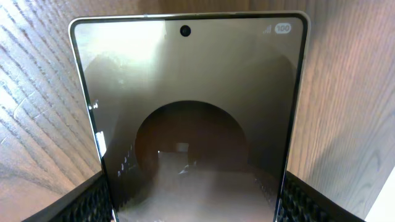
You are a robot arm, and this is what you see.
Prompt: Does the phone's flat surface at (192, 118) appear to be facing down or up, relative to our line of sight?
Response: down

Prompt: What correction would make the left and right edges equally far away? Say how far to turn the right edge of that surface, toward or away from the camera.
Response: turn it 6° away from the camera

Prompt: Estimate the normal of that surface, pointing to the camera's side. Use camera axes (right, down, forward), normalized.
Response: [-0.07, 0.35, -0.93]

